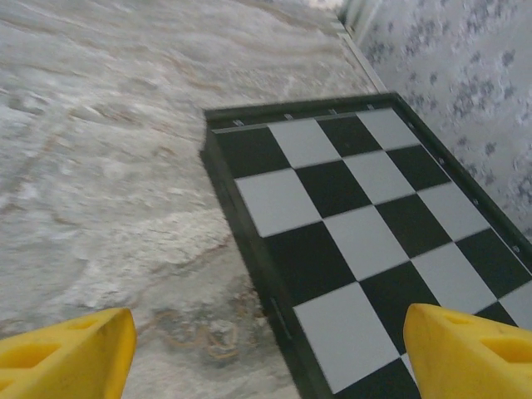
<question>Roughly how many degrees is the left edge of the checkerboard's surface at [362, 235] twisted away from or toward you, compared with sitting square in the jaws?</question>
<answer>14 deg toward</answer>
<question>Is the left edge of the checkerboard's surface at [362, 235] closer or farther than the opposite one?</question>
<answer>closer</answer>
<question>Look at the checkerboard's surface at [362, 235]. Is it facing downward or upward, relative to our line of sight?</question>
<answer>up</answer>
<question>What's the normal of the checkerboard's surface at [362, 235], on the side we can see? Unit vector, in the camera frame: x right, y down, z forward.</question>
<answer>[0.23, -0.57, -0.79]</answer>
